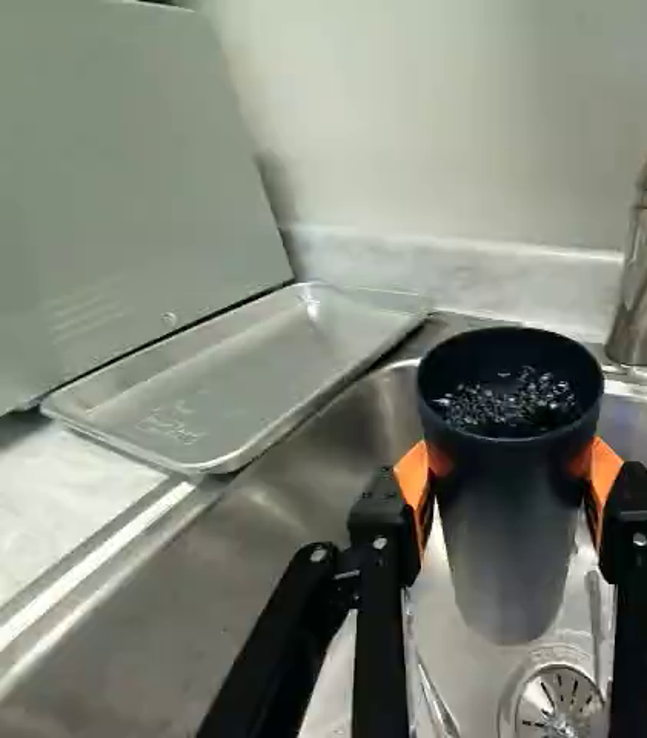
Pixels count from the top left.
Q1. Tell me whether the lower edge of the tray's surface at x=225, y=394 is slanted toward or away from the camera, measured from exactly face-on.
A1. Toward.

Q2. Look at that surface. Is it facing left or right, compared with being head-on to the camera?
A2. Left.

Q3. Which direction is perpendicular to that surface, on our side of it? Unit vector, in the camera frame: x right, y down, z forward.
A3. [-0.24, -0.85, -0.46]

